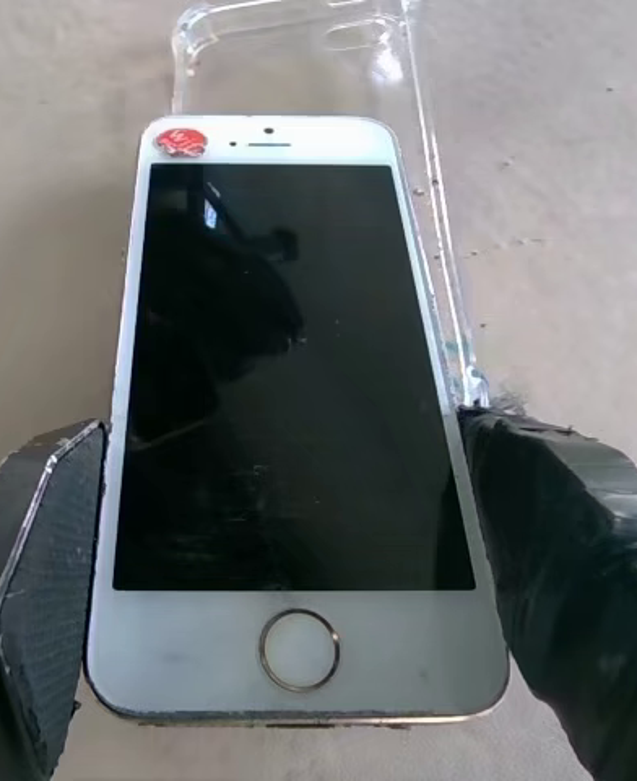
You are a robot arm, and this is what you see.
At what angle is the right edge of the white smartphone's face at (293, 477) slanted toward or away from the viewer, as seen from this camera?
Away from the viewer by 4°
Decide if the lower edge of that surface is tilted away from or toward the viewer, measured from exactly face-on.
Toward the viewer
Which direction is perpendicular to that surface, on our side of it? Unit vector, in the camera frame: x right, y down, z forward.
x=0.10, y=-0.51, z=-0.85
